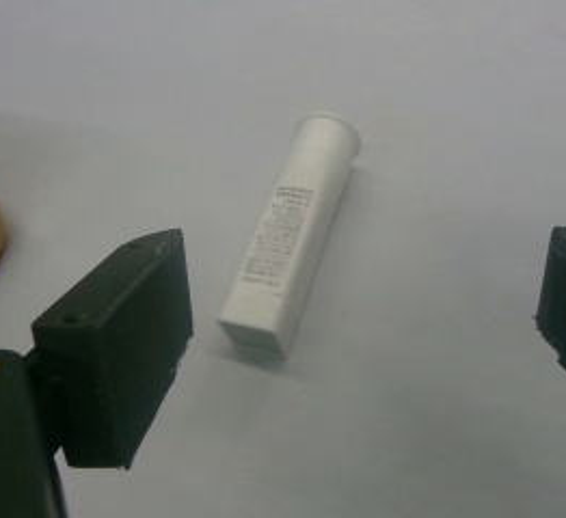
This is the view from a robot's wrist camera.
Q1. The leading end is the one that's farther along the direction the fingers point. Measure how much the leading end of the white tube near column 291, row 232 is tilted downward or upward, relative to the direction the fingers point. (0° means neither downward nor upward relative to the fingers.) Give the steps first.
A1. Ends: upper column 335, row 115; lower column 249, row 349
Axis, lower to upper (right, down, forward): x=0.30, y=-0.84, z=0.46
Fingers: x=0.09, y=-0.31, z=0.95
Result: 42 deg up

